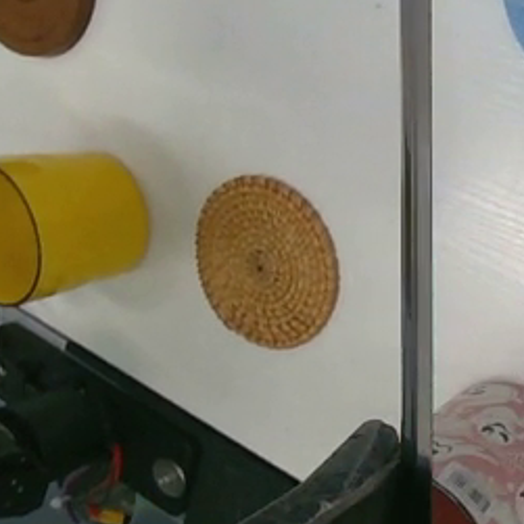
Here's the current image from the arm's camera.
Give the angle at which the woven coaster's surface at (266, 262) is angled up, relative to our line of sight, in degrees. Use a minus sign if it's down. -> -15
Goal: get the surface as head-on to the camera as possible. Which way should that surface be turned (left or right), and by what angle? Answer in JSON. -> {"turn": "right", "degrees": 40}
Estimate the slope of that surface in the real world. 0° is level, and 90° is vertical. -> 1°
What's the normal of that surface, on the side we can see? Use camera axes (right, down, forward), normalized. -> (-0.63, 0.20, -0.75)
